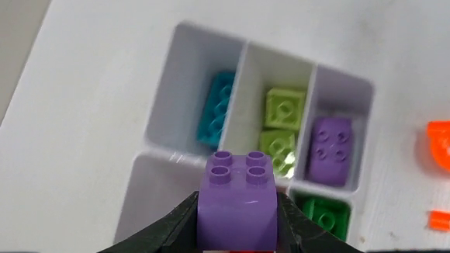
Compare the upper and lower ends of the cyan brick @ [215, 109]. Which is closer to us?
the lower end
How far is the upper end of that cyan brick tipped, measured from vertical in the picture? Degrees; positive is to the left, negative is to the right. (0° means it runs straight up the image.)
-15
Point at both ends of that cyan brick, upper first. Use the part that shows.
[225, 68] and [205, 148]
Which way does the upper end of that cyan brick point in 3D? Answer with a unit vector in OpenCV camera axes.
x=0.24, y=-0.94, z=0.24
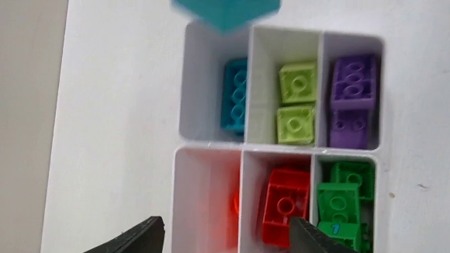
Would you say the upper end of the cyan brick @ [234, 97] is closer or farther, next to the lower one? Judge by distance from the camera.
farther
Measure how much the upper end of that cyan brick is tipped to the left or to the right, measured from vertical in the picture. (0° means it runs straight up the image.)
to the right by 1 deg
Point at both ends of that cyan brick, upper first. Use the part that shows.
[235, 56] and [233, 135]
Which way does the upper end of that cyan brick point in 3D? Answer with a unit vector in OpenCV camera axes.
x=0.02, y=-0.98, z=0.21
